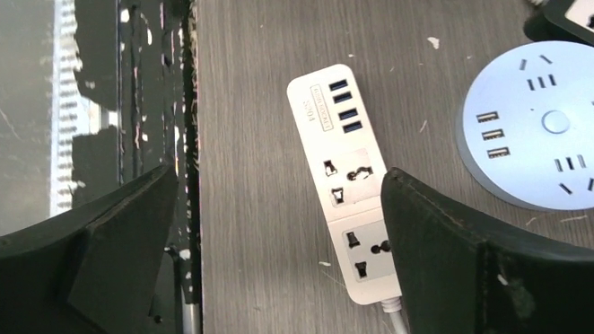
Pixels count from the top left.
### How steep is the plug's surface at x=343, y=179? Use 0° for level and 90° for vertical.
1°

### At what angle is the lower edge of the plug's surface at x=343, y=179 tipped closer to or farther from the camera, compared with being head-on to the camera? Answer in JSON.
{"direction": "closer", "degrees": 2}

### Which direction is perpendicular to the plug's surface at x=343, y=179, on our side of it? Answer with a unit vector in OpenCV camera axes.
x=-0.15, y=-0.07, z=-0.99

